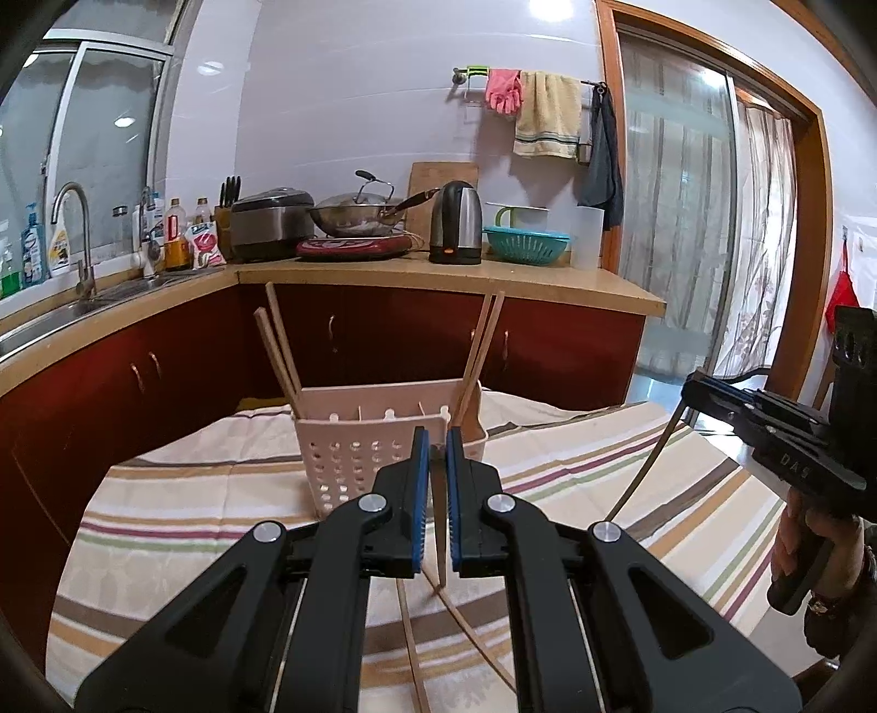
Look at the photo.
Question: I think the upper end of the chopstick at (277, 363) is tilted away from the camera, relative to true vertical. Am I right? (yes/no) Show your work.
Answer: Ends: upper (257, 308); lower (300, 418)
Axis, lower to upper (right, down, forward): (0.00, -0.76, -0.65)
Up: (0.04, -0.92, -0.39)
Result: No.

